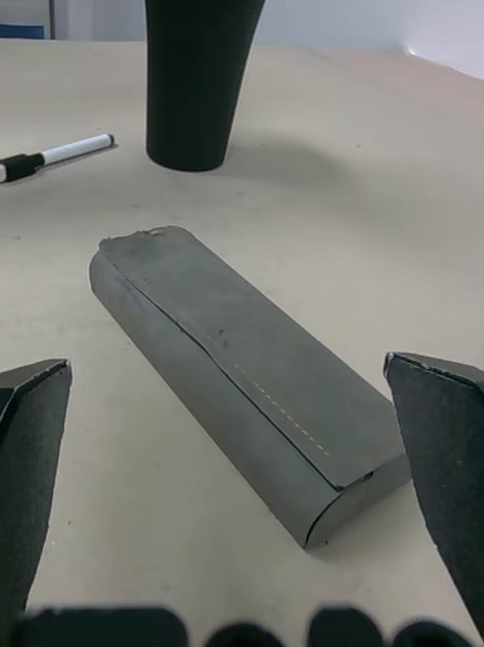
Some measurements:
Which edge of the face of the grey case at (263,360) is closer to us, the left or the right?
left
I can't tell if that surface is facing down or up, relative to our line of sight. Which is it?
up
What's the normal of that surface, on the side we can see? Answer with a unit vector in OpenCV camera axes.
x=0.20, y=-0.80, z=-0.56
